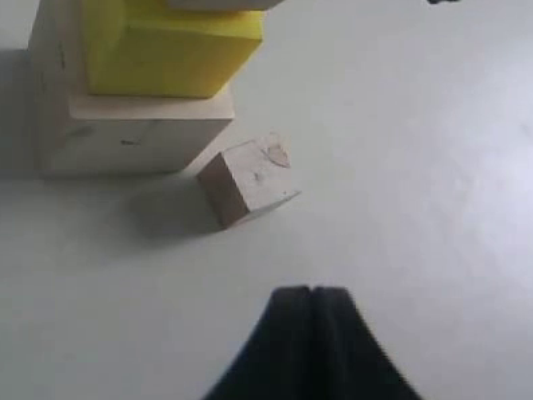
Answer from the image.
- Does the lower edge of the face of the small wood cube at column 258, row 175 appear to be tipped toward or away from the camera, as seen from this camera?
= Toward
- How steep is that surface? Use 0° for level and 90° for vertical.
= 0°
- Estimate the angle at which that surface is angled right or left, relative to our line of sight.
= 26° right
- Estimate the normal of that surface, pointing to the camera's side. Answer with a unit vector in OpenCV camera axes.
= x=0.42, y=-0.30, z=-0.85
